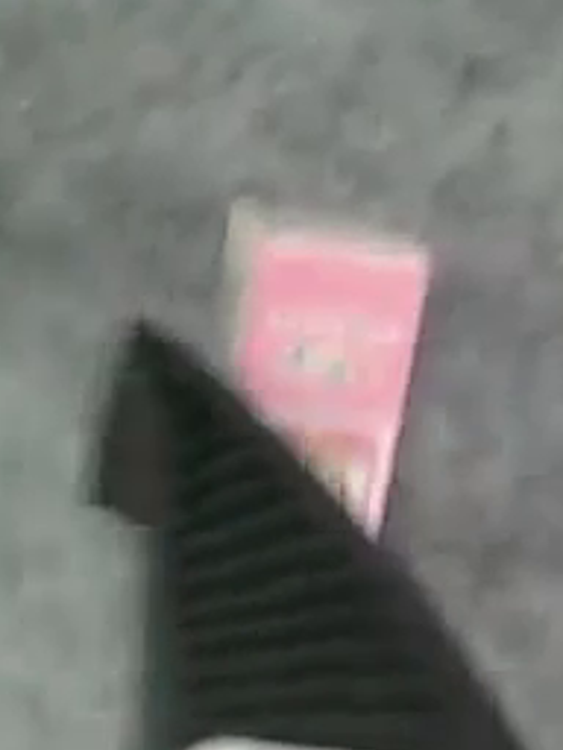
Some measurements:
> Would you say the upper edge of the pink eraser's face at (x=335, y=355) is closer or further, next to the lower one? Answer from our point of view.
closer
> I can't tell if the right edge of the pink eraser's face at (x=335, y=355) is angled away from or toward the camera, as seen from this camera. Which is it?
away
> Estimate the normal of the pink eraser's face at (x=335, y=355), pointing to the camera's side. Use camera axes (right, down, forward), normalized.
[0.14, 0.35, -0.93]
